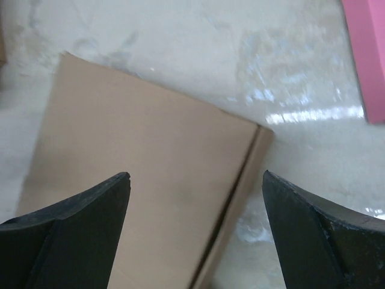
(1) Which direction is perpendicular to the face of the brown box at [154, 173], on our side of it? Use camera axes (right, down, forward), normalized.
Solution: [-0.43, -0.04, -0.90]
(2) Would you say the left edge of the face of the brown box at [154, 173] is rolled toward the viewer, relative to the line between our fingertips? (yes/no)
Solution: no
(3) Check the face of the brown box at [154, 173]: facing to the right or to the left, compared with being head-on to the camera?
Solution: left
